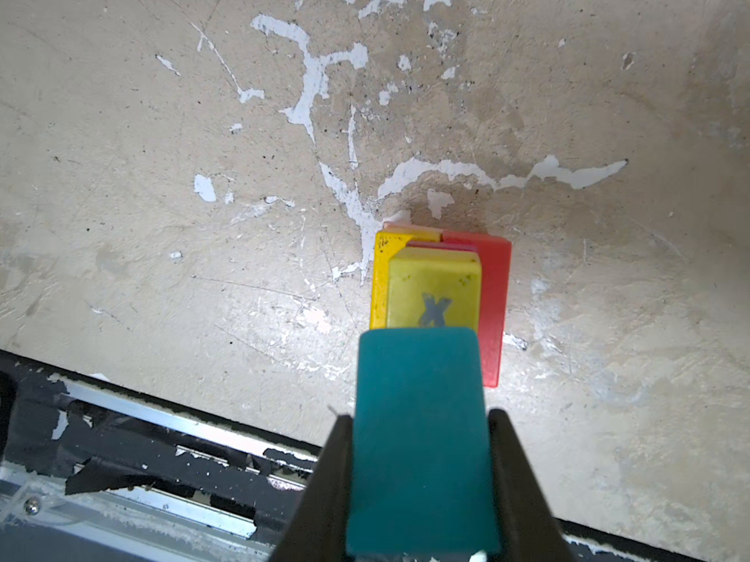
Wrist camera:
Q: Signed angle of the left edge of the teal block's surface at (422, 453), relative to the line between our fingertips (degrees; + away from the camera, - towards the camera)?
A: -1
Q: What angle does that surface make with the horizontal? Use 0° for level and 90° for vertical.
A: 38°
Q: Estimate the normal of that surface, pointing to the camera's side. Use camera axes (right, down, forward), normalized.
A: (-0.06, -0.45, -0.89)
